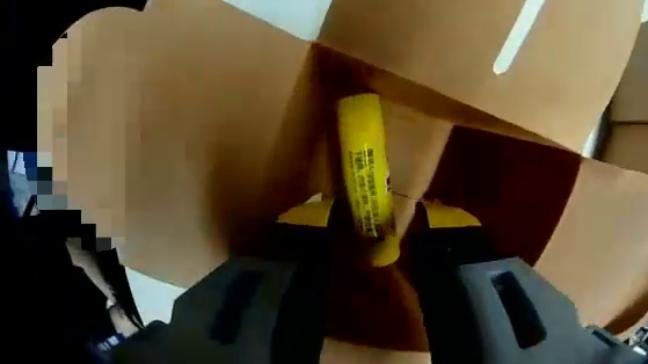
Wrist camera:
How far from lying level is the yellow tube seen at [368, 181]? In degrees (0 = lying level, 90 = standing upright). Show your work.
Ends: upper [356, 94]; lower [383, 266]
Axis, lower to upper (right, down, forward): x=-0.16, y=-0.95, z=-0.27
Up: x=-0.16, y=0.28, z=-0.95
Result: 1 degree
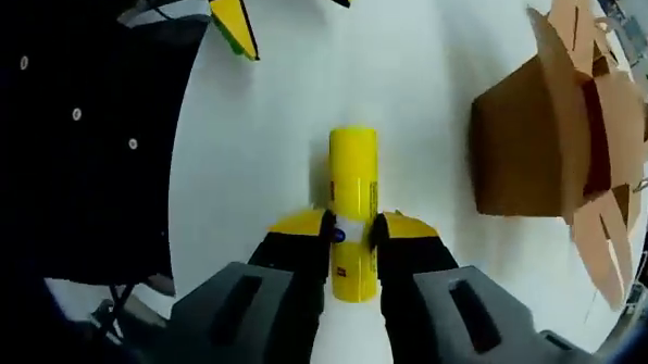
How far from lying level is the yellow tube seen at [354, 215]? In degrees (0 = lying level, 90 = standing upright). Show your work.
Ends: upper [354, 127]; lower [353, 301]
Axis, lower to upper (right, down, forward): x=0.01, y=-1.00, z=-0.08
Up: x=-0.01, y=-0.01, z=-1.00
Result: 6 degrees
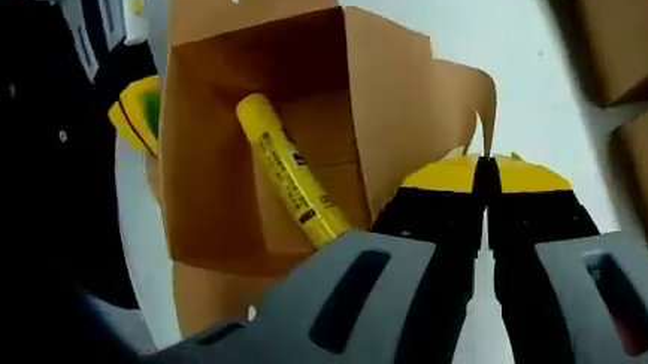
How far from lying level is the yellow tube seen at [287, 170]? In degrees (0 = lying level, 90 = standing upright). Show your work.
Ends: upper [248, 96]; lower [336, 238]
Axis, lower to upper (right, down, forward): x=-0.54, y=-0.80, z=0.27
Up: x=-0.40, y=-0.05, z=-0.91
Result: 1 degree
